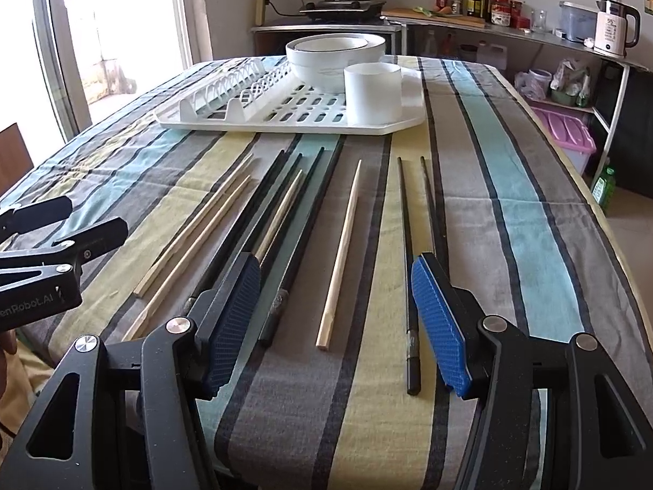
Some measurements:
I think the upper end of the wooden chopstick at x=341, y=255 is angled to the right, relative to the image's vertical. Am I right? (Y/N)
Y
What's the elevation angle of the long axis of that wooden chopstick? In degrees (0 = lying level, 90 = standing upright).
0°
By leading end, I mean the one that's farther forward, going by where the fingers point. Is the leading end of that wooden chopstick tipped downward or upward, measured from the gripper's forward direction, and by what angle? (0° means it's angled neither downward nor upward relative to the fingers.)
19° up
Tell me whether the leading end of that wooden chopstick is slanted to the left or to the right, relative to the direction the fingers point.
right
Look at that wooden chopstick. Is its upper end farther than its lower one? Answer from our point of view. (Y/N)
Y
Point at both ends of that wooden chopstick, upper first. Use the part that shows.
x=360, y=160 and x=320, y=349
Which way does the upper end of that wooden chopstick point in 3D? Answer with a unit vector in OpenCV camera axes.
[0.19, -0.71, 0.68]
